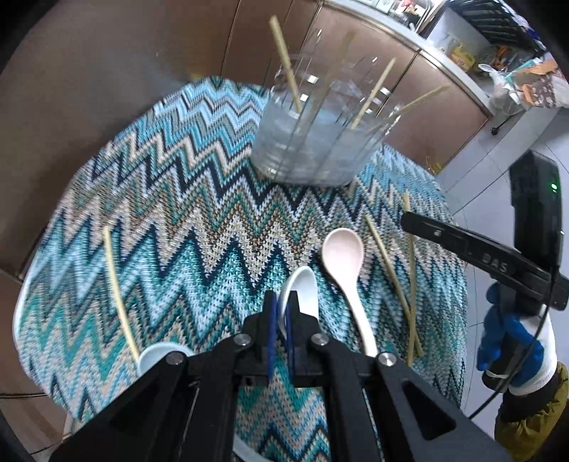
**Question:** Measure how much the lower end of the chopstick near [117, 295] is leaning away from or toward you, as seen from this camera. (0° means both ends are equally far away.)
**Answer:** 20° toward.

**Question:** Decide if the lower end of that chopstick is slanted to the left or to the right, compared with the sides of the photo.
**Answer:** Right.

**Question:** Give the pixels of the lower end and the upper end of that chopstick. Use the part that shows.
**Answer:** [139, 362] and [106, 225]

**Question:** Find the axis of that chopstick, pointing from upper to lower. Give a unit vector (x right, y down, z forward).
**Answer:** x=0.46, y=0.83, z=-0.32

